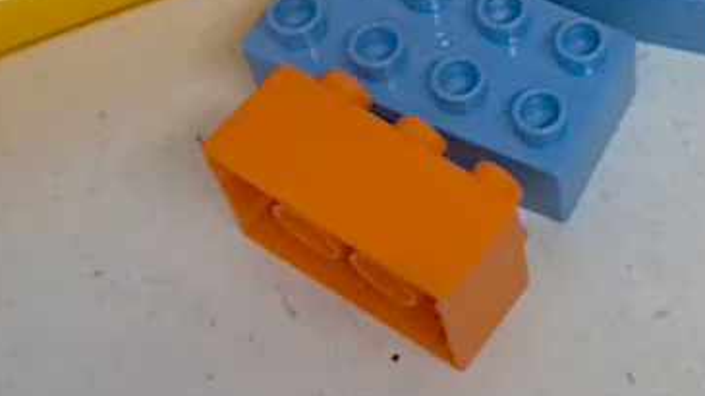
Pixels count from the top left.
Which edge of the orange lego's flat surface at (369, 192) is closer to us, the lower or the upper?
lower
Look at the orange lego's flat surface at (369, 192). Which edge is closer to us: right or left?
right
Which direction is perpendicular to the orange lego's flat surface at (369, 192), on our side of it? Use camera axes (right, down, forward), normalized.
[-0.15, -0.45, -0.88]
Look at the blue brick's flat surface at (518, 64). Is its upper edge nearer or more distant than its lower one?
more distant
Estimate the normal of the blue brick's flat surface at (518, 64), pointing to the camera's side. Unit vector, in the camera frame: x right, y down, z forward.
[-0.18, -0.45, -0.87]
